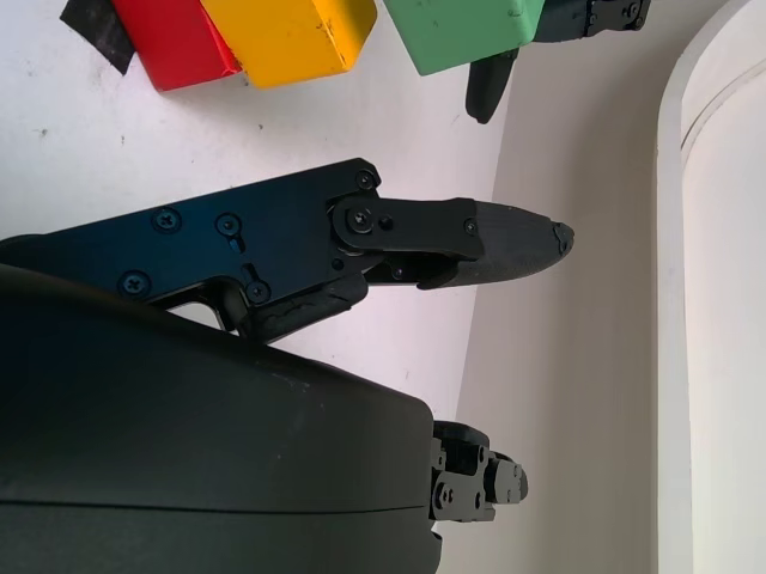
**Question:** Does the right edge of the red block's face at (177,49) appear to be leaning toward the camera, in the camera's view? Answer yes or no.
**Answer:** Yes.

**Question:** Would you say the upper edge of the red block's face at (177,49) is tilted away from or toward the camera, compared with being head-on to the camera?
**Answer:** Toward.

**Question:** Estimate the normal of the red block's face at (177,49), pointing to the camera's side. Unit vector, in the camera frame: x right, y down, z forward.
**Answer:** [-0.45, 0.59, -0.67]

